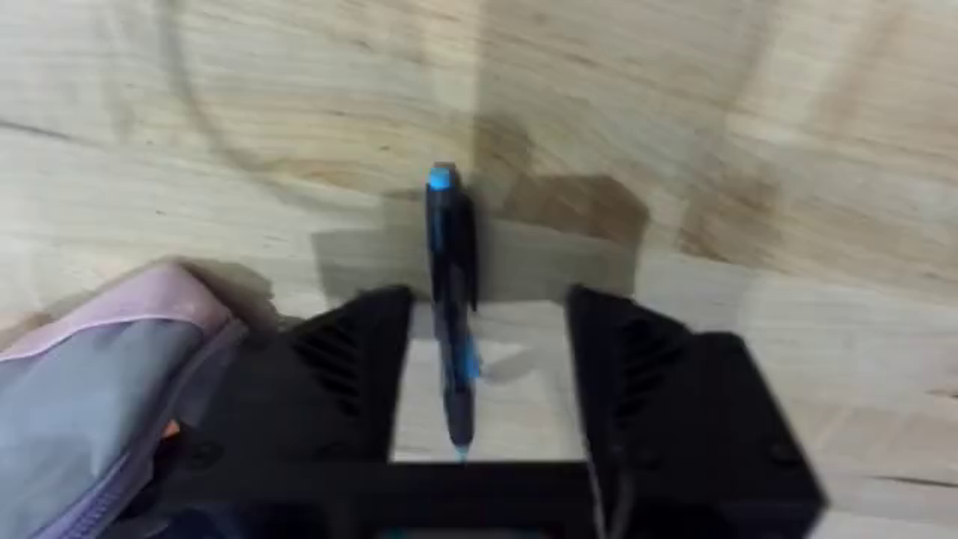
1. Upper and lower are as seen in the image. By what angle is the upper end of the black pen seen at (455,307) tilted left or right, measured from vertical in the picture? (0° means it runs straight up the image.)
Left by 2 deg
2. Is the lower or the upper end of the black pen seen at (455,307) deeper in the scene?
The lower end
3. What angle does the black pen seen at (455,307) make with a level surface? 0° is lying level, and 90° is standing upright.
0 deg
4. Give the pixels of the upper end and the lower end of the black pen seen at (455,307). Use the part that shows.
(449,163) and (460,457)
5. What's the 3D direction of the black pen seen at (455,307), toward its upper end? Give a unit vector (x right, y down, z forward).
(0.00, -0.80, -0.60)
